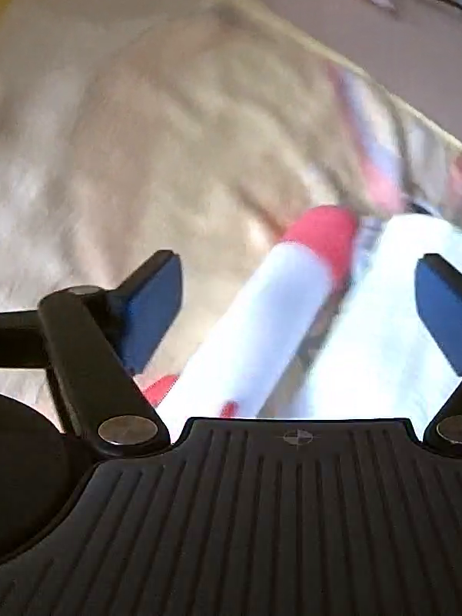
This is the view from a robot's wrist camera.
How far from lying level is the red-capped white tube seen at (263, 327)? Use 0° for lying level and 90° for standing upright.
0°.
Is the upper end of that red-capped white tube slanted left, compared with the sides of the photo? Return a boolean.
False
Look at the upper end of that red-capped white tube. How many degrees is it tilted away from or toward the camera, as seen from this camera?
Away from the camera by 31°.
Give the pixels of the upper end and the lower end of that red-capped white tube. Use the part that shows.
(346, 208) and (178, 442)
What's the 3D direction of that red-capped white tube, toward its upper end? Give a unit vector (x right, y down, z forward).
x=0.54, y=-0.69, z=0.48
